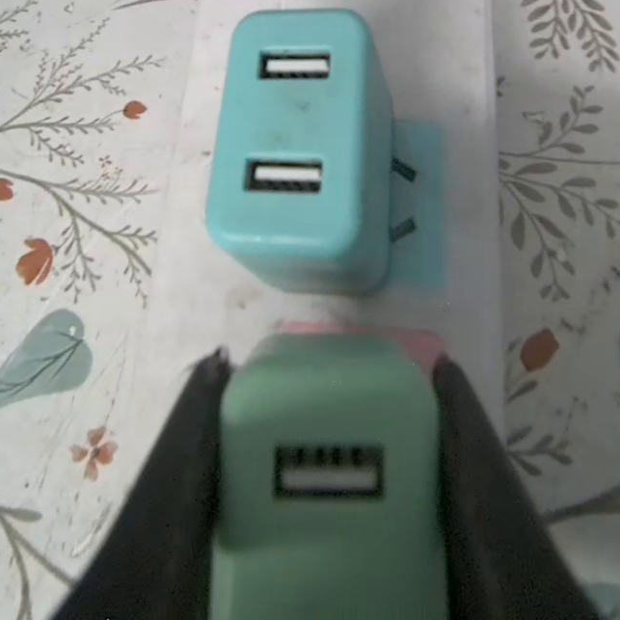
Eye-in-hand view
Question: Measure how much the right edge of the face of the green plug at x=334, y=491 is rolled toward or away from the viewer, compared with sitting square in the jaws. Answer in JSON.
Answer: {"direction": "toward", "degrees": 3}

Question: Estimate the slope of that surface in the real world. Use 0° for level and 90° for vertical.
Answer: 18°

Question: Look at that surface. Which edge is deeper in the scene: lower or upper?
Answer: lower

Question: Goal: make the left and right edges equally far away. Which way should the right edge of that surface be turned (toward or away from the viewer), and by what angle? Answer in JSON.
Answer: {"turn": "away", "degrees": 3}

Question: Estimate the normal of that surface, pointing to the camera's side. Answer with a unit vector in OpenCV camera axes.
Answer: [-0.08, 0.23, -0.97]

